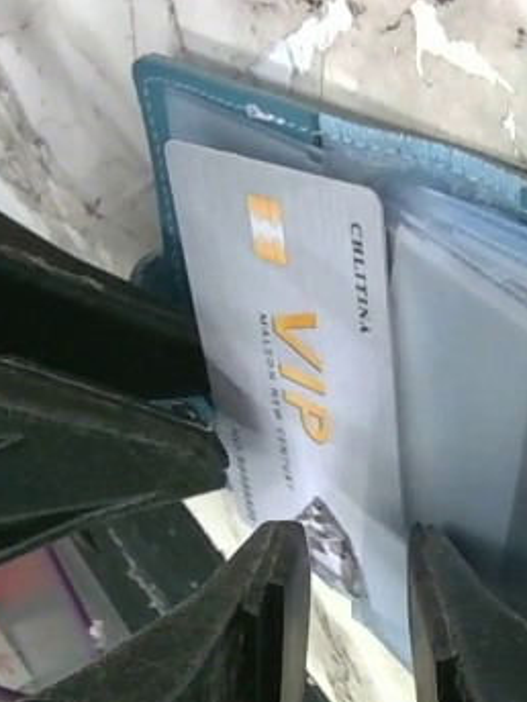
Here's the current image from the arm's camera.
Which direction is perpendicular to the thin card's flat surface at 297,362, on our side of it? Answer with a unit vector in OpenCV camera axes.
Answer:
x=-0.77, y=0.35, z=-0.53
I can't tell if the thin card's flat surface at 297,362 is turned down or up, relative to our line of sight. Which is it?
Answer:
down
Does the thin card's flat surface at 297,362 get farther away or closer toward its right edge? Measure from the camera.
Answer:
closer
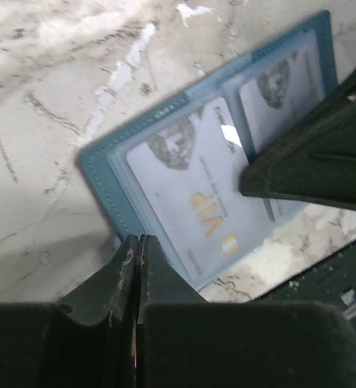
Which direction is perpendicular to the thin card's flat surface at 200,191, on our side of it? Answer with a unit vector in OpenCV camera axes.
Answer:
x=0.52, y=0.26, z=-0.81
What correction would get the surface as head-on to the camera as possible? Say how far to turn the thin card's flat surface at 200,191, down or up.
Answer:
turn it 18° up
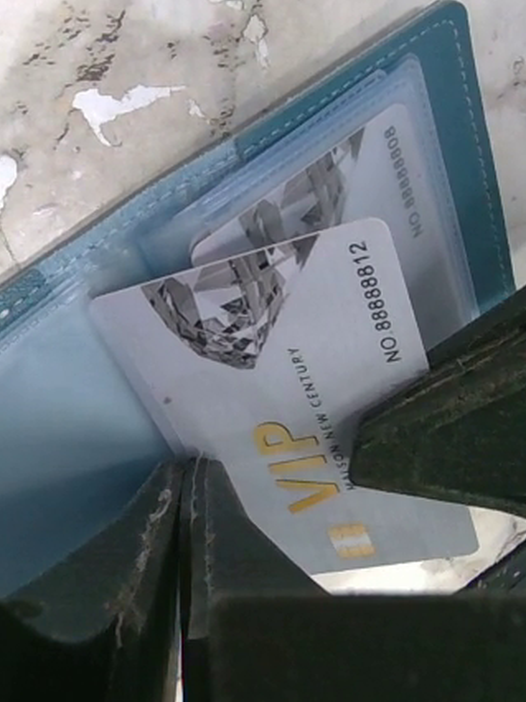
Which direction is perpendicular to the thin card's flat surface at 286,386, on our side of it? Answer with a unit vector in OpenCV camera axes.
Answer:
x=-0.08, y=0.50, z=-0.86
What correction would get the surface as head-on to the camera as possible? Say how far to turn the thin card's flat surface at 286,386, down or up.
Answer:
turn it 33° up
